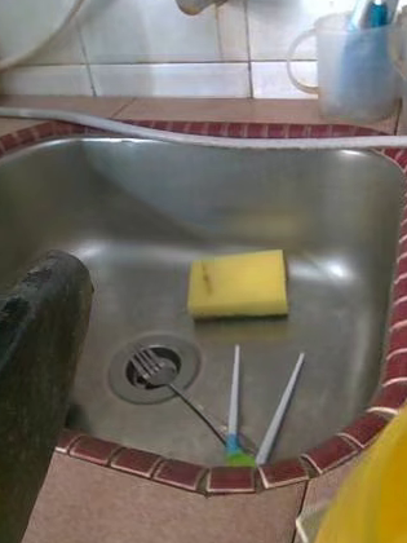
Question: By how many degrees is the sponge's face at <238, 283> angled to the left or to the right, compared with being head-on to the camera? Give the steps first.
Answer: Normal (right, down, forward): [-0.22, -0.62, -0.75]
Result: 12° left

